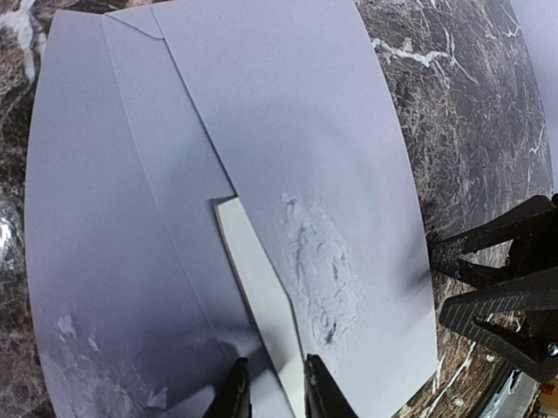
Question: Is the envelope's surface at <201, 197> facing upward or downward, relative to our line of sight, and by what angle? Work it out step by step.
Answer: Normal (right, down, forward): x=0.49, y=0.01, z=-0.87
Result: 2 deg up

